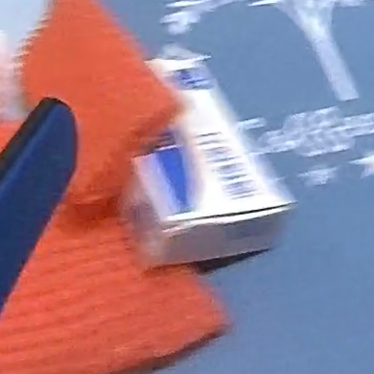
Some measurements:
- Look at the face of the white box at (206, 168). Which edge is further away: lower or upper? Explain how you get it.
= Normal (right, down, forward): [0.26, -0.68, -0.69]
Result: the upper edge
